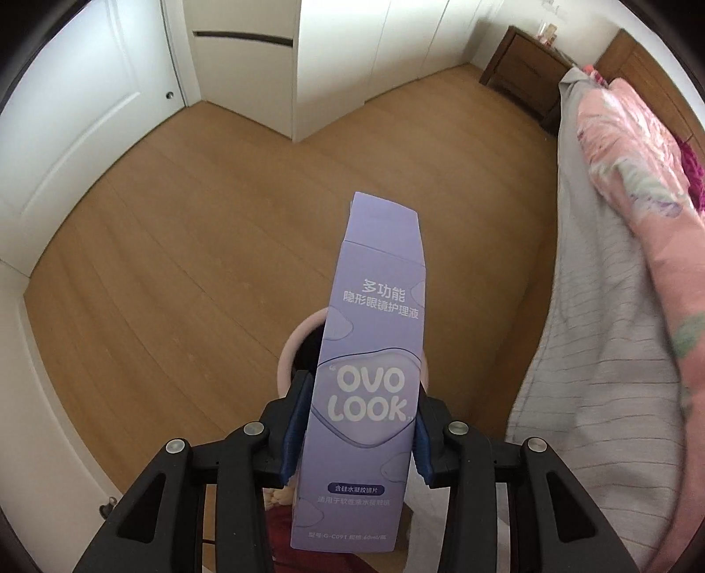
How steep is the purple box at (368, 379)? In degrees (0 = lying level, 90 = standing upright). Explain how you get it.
Ends: upper (392, 196); lower (338, 557)
Axis, lower to upper (right, down, forward): [0.15, -0.91, 0.38]
Up: [0.15, -0.33, -0.93]
Result: 2°
